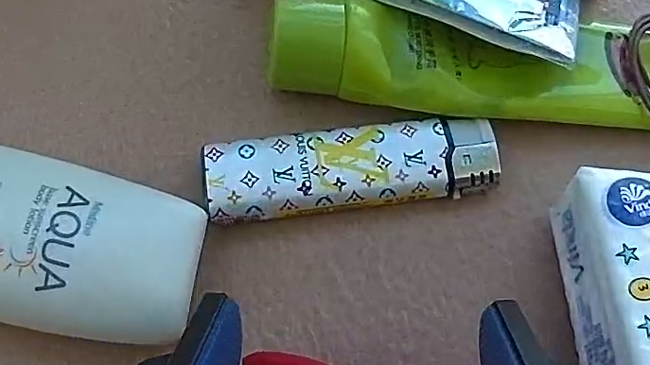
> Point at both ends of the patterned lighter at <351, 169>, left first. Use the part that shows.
<205, 195> and <496, 143>
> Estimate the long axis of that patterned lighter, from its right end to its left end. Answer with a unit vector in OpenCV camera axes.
x=-0.98, y=0.18, z=-0.12
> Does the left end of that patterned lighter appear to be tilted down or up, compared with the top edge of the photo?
down
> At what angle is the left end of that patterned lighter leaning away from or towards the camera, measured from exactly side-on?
10 deg towards the camera
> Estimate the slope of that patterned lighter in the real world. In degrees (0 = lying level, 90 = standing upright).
1 deg
